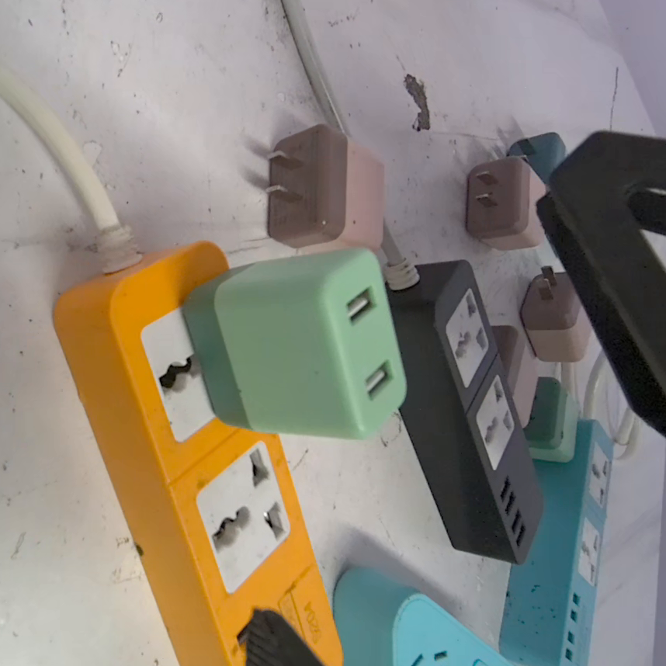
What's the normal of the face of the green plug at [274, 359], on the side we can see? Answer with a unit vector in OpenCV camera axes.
[-0.44, 0.41, -0.80]

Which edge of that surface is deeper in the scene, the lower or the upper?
Lower.

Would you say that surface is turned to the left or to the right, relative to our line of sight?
Left.

